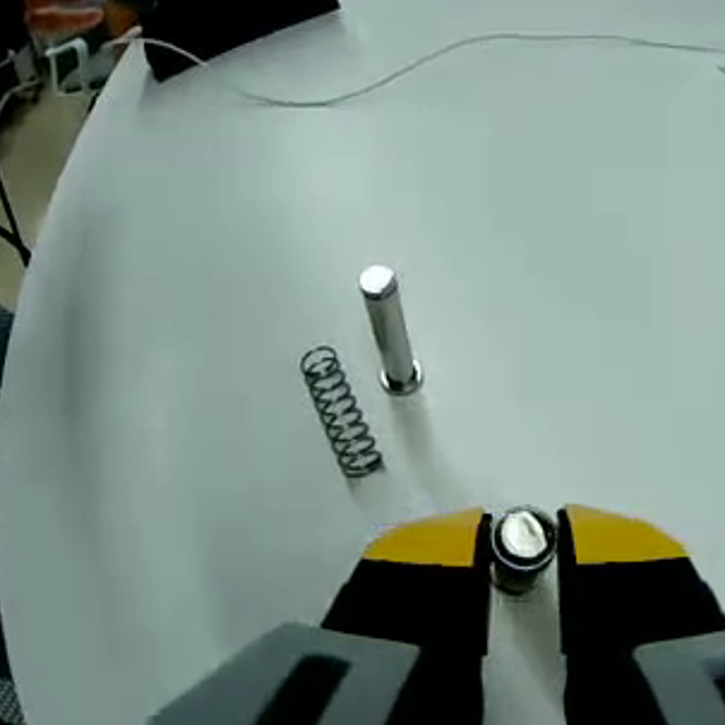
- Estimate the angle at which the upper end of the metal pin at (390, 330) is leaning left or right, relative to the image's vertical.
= Left by 14°.
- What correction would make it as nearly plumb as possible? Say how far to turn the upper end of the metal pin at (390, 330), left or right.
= 0°.
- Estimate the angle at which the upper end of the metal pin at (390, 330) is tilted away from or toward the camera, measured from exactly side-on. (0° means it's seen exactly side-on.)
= Toward by 54°.
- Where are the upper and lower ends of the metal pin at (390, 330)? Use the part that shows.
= (374, 265) and (407, 394)
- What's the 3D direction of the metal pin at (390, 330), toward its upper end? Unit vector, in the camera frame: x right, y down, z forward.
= x=-0.20, y=-0.54, z=-0.82
